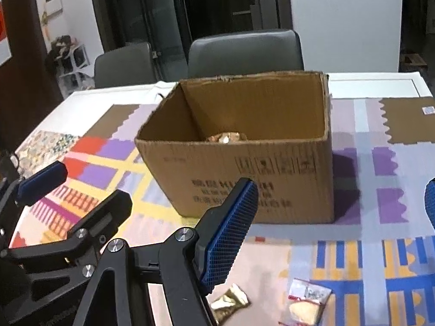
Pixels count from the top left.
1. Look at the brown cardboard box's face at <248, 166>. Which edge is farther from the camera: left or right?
The left edge.
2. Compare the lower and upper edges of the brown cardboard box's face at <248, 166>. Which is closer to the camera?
The upper edge.
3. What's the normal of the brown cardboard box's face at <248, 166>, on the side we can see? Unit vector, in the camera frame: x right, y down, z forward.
(-0.30, 0.72, -0.63)
